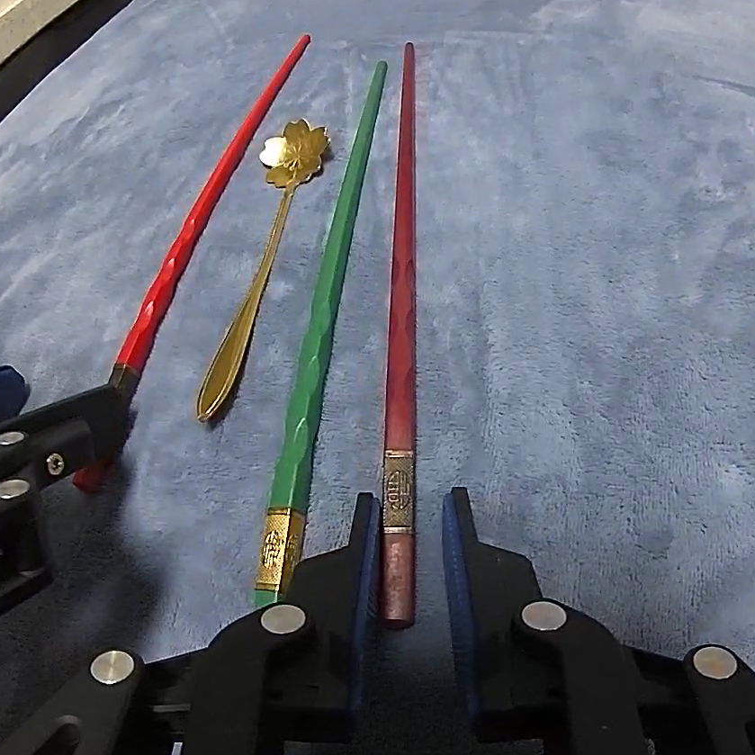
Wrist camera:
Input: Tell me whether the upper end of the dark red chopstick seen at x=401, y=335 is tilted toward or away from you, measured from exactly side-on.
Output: away
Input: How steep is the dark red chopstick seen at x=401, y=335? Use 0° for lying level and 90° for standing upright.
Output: 1 degree
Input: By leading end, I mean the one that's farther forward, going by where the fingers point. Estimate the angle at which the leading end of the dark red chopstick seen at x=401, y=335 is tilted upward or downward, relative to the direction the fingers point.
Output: 45 degrees up
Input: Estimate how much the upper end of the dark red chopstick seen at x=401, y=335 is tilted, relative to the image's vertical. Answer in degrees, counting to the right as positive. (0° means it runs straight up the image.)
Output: 1
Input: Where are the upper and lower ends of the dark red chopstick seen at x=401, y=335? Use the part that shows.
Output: x=409, y=43 and x=396, y=627
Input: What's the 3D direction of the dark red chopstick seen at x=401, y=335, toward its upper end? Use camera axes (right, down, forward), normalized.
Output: x=0.04, y=-0.86, z=0.50
